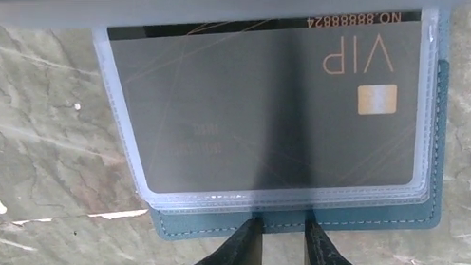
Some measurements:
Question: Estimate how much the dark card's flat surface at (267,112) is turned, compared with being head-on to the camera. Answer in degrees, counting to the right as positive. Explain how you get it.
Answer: Normal (right, down, forward): (-0.19, 0.36, -0.91)
Result: -8

